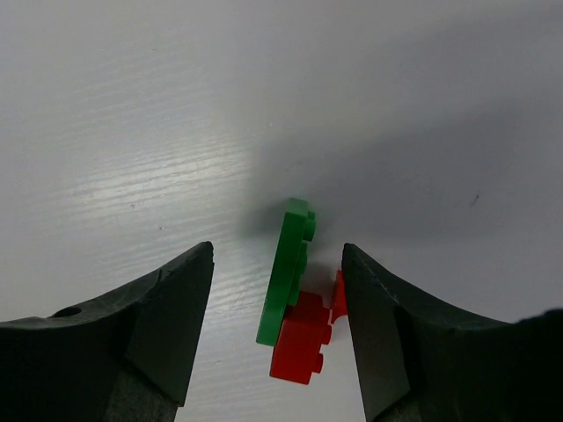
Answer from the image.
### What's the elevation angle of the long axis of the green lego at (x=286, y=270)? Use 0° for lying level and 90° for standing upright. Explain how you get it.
Ends: upper (x=305, y=200); lower (x=267, y=345)
Axis, lower to upper (right, down, forward): [0.24, -0.96, -0.15]
Up: [-0.08, 0.23, -0.97]
Result: 5°.

